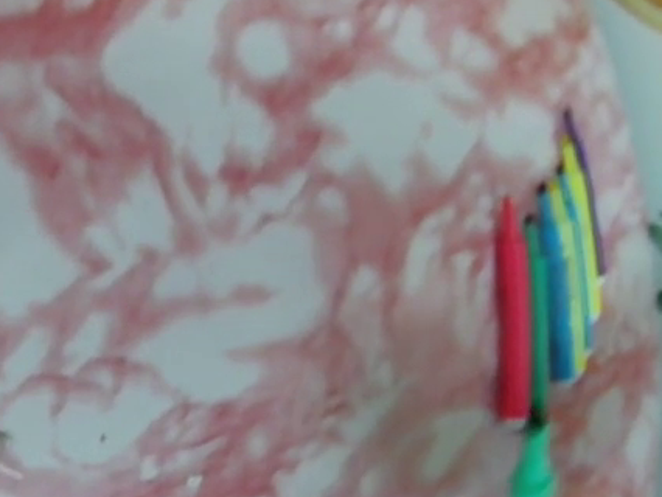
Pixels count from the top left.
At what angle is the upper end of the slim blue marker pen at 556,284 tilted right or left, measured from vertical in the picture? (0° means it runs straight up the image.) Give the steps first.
Ends: upper 541,187; lower 564,383
Result: left by 7 degrees
